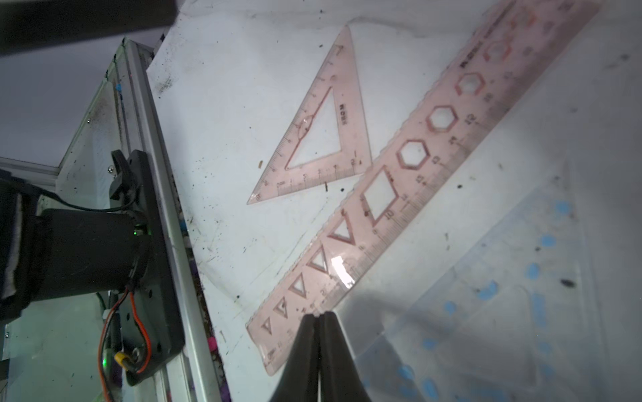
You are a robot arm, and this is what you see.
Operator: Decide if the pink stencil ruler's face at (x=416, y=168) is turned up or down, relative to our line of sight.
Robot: Up
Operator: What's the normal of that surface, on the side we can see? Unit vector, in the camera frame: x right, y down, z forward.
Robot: [-0.48, -0.14, -0.86]
